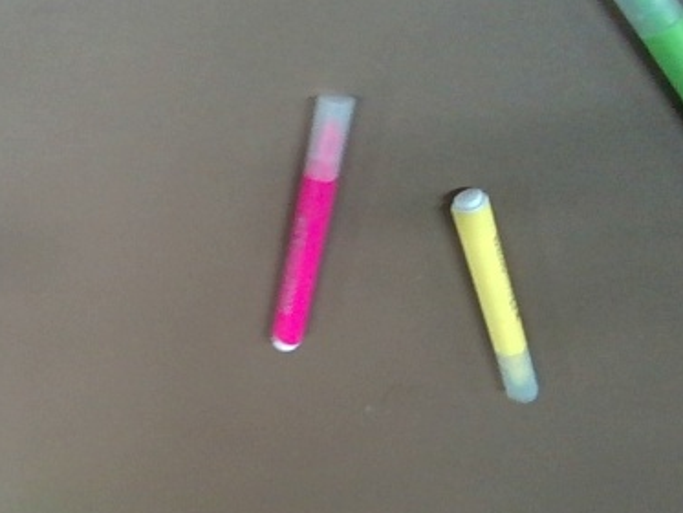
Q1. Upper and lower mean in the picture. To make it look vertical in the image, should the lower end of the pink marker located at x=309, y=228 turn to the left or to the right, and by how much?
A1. Turn it 12 degrees right

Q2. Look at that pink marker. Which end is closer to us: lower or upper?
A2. Upper

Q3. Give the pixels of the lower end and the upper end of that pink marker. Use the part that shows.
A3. x=283, y=351 and x=338, y=96

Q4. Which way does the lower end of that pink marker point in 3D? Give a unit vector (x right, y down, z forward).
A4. [-0.20, 0.89, 0.41]

